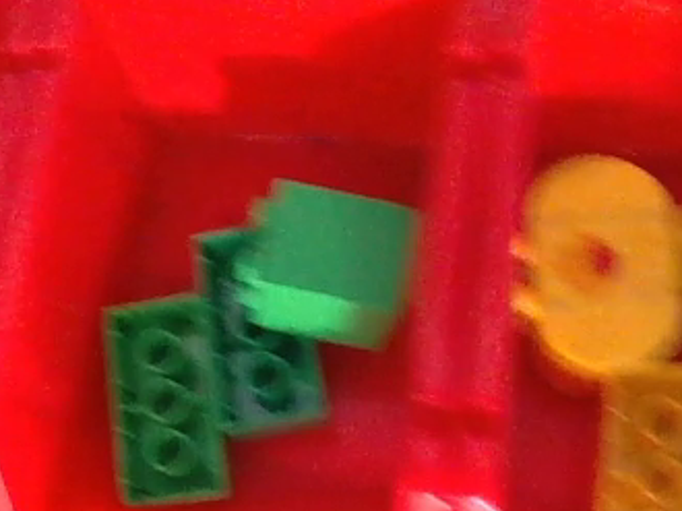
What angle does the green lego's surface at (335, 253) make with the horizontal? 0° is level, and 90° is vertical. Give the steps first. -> Normal (right, down, forward): [0.15, -0.41, -0.90]
Up: [-0.10, -0.39, -0.92]
Result: 14 degrees
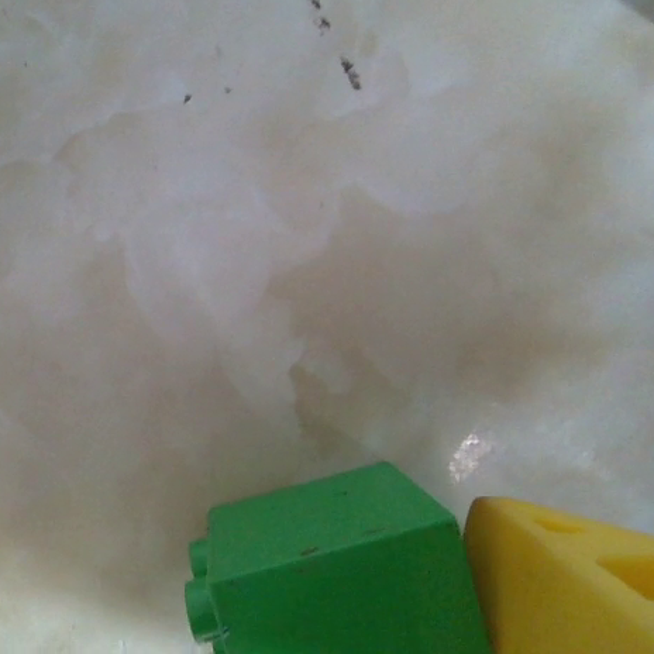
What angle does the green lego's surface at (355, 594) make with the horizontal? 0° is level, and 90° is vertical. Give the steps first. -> Normal (right, down, forward): [0.23, -0.02, -0.97]
Up: [0.20, 0.02, -0.98]
Result: 3 degrees
